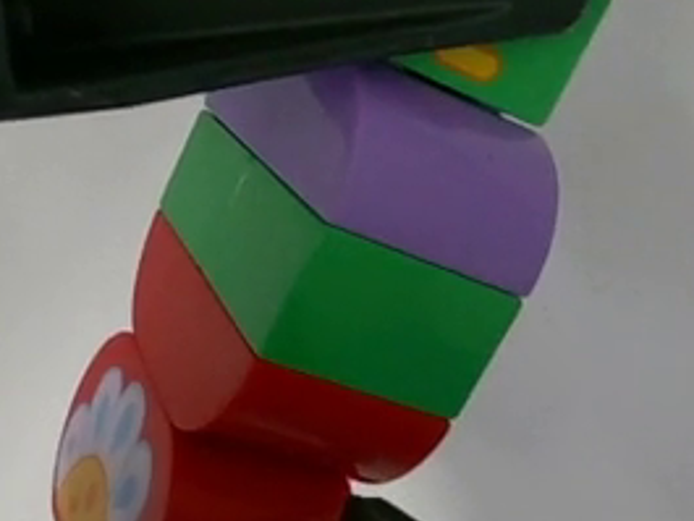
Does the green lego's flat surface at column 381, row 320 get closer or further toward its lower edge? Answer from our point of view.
Further.
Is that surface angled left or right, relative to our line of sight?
Right.
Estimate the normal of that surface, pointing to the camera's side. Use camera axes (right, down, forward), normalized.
(0.25, 0.32, -0.92)
